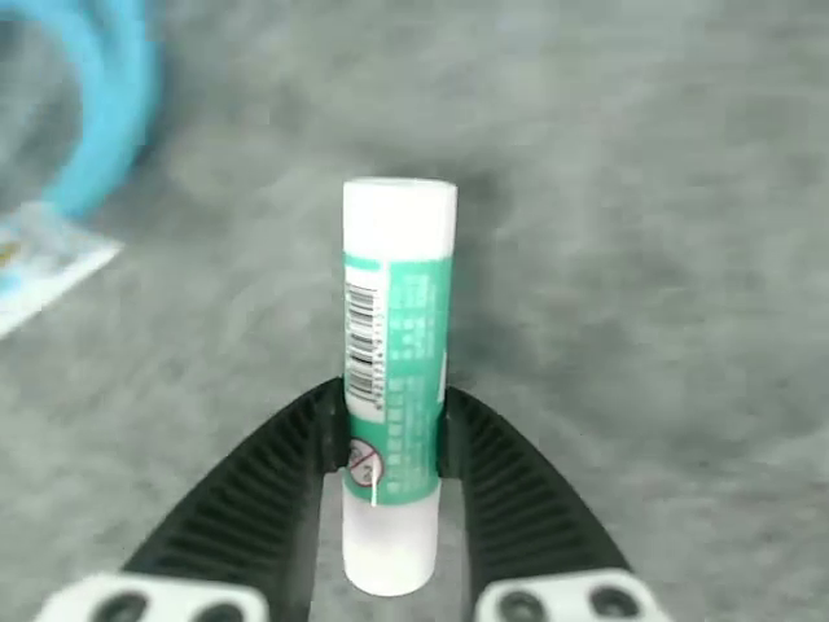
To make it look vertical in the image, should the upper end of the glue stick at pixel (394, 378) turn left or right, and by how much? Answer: Turn it left by 2°
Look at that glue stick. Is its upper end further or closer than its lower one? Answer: Closer
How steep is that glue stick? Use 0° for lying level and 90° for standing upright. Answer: 3°
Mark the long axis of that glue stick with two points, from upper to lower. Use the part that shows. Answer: (401, 178) and (386, 595)
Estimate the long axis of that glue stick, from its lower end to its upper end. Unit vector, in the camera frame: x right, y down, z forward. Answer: (0.04, -0.95, -0.31)
